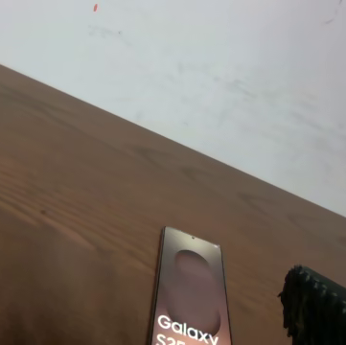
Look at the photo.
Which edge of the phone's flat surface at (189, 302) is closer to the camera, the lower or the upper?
Lower.
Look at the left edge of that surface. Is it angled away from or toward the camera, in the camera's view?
Toward.
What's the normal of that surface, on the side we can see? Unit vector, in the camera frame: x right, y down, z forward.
(0.43, -0.79, -0.45)
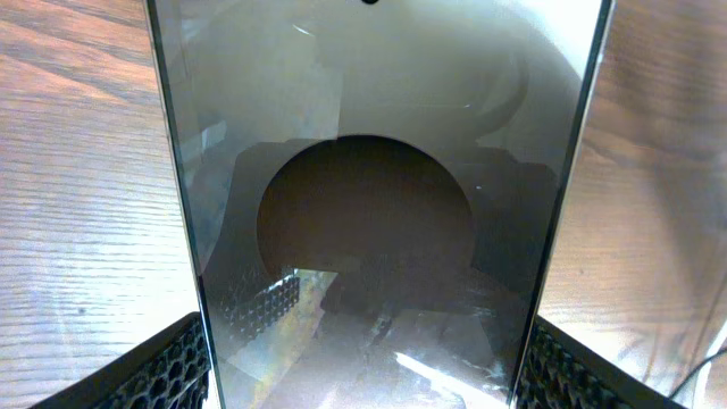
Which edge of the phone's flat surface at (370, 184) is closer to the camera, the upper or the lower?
Upper.
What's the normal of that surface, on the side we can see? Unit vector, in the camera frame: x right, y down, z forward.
(-0.02, 0.34, -0.94)
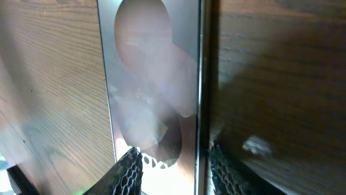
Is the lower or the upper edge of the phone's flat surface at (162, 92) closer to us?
Upper.
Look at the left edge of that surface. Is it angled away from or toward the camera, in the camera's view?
Away.
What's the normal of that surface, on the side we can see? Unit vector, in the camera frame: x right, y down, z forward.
(-0.56, 0.25, -0.79)
